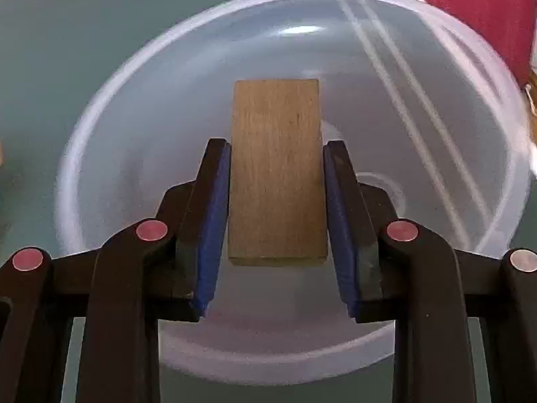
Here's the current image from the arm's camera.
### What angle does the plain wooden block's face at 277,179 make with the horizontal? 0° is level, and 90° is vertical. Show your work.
Normal (right, down, forward): x=-0.06, y=-0.28, z=-0.96
Up: x=-0.23, y=-0.50, z=-0.84
Result: 18 deg

